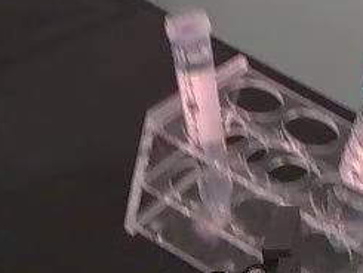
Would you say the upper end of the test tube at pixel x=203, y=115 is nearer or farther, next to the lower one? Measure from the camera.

Nearer.

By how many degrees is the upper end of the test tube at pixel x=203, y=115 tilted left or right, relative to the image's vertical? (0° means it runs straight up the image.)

11° left.

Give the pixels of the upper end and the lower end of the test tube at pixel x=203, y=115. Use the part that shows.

x=183, y=11 and x=224, y=222

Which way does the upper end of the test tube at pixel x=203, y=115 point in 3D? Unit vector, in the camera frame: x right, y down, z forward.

(-0.19, -0.82, -0.54)

